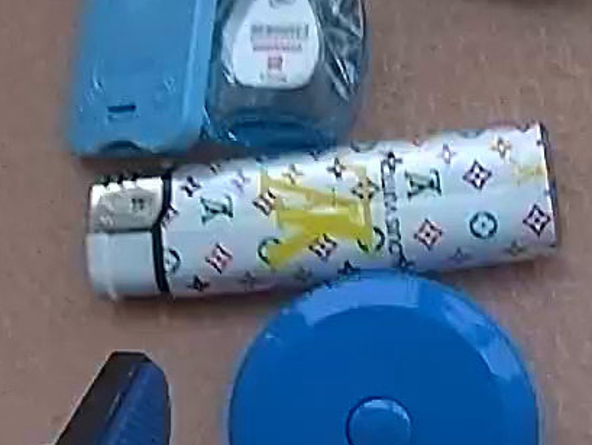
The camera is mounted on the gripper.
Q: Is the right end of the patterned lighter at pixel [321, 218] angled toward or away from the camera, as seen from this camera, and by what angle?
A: 10 deg toward the camera
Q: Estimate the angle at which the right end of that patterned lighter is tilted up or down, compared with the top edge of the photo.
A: 7 deg up
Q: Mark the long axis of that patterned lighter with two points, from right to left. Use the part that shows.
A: [555, 188] and [86, 245]
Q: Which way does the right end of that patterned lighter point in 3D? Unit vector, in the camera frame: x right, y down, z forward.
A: (0.97, -0.12, -0.19)
